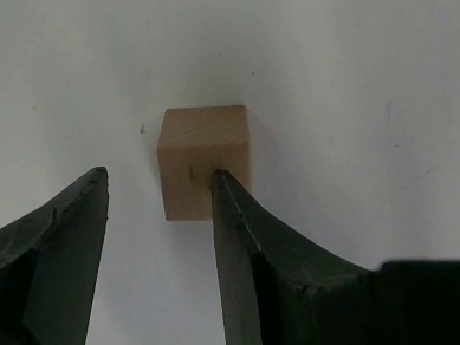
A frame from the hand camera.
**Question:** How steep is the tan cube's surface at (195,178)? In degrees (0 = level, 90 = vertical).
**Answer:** 1 degree

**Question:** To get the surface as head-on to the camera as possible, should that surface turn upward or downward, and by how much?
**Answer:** turn it 33 degrees up

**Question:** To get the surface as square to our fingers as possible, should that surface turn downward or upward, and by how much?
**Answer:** turn it 24 degrees down

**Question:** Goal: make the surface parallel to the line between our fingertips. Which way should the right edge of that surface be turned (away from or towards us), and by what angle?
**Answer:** turn it 3 degrees away from us

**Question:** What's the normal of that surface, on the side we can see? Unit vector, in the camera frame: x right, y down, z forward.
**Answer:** [0.03, 0.54, -0.84]

